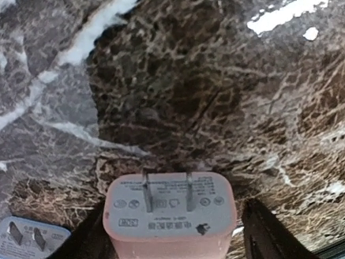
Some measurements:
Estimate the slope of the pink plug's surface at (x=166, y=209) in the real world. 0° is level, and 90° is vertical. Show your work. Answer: Normal (right, down, forward): (0.01, -0.63, -0.78)
Up: (0.02, 0.67, -0.74)
Result: 81°
